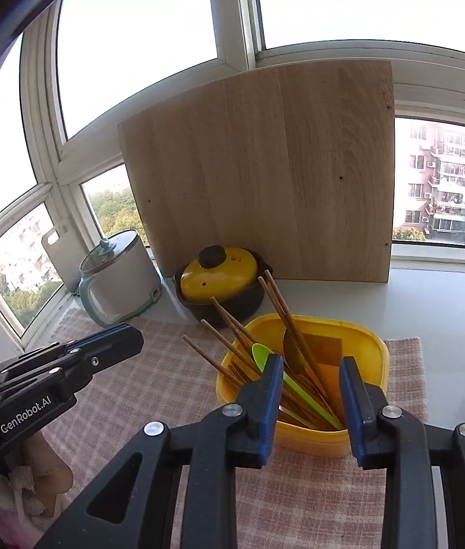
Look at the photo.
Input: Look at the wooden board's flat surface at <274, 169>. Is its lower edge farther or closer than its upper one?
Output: farther
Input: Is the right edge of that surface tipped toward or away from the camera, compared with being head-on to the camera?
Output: toward
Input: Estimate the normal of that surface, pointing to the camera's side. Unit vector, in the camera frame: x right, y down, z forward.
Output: x=-0.39, y=0.56, z=-0.73
